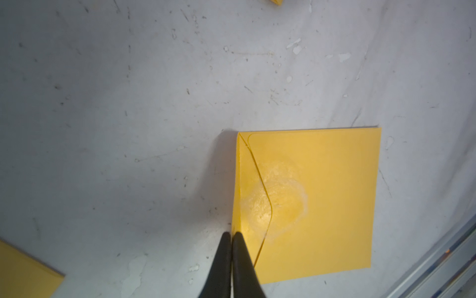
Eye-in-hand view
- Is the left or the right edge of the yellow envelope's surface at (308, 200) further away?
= The right edge
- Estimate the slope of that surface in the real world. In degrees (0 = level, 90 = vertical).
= 1 degree
